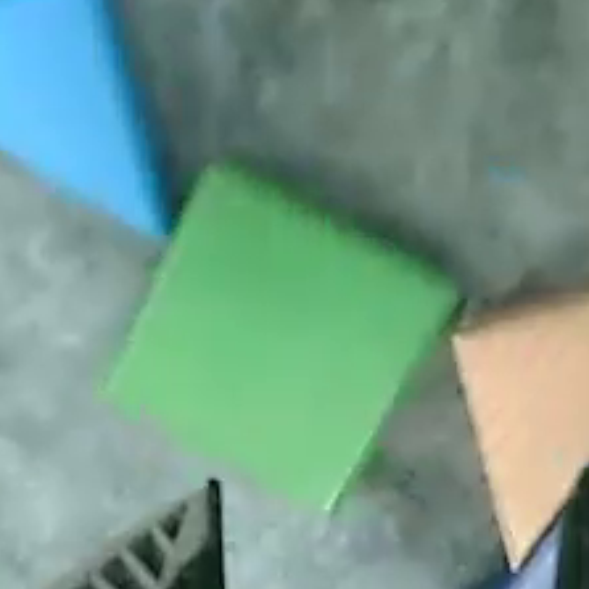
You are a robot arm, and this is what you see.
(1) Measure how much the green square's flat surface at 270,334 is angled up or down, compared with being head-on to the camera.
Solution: Down by 17°
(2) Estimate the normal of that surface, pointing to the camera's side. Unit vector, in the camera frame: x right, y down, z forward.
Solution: x=-0.10, y=0.25, z=-0.96
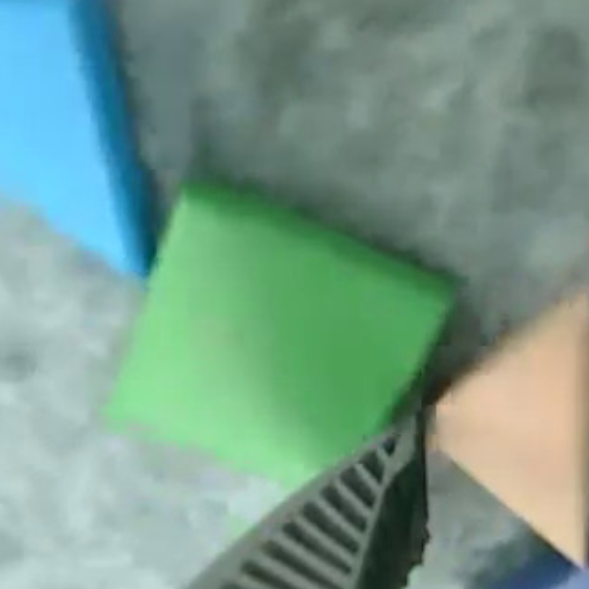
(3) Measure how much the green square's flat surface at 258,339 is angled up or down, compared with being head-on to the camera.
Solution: Down by 35°
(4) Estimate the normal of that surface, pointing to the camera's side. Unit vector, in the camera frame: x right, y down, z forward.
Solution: x=-0.18, y=0.52, z=-0.84
